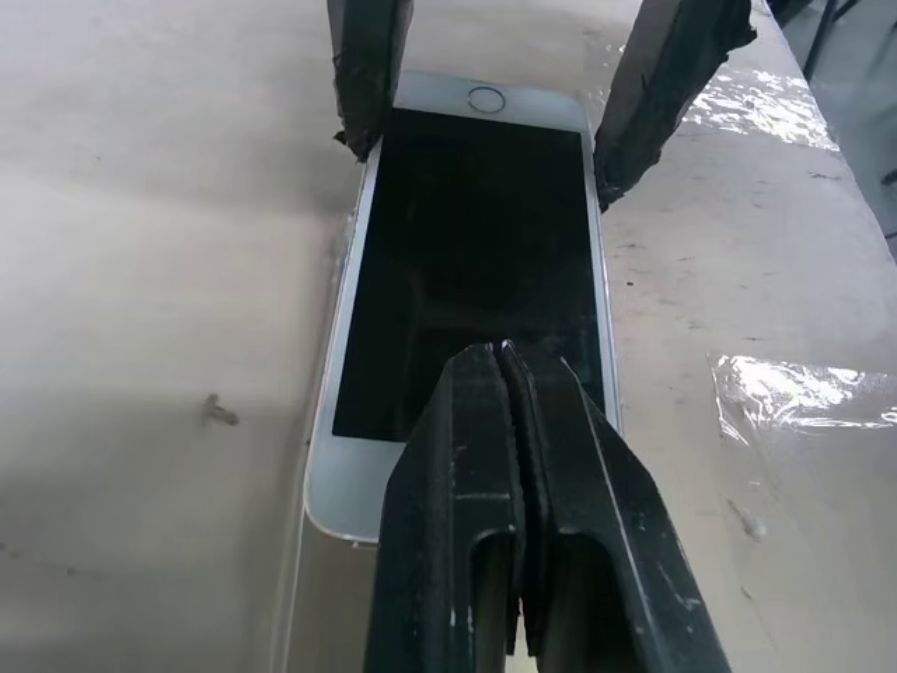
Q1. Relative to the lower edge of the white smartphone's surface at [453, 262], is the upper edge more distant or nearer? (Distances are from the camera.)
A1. more distant

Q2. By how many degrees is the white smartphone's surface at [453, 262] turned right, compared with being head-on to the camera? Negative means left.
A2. 9

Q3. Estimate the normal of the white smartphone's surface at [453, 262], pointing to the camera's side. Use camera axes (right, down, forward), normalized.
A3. (0.12, -0.44, -0.89)

